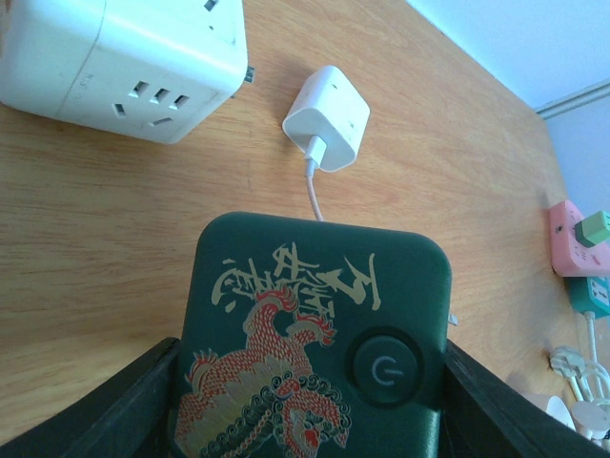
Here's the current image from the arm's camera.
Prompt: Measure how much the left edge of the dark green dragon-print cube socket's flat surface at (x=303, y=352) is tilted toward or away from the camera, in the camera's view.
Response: 4 degrees away

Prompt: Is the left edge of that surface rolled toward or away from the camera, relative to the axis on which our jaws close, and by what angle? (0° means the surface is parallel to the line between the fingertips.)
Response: 4 degrees away

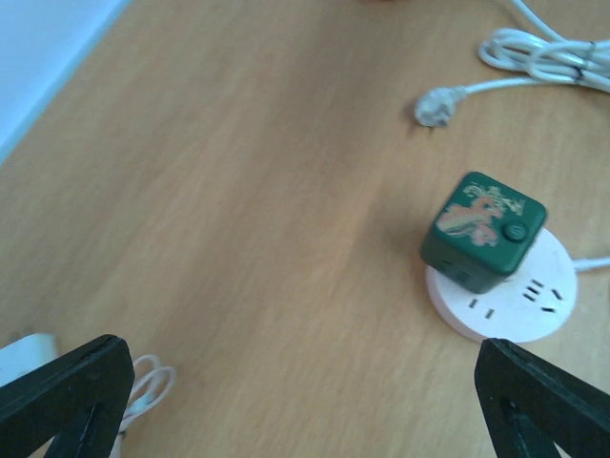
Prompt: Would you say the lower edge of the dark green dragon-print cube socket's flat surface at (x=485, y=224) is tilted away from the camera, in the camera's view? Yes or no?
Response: no

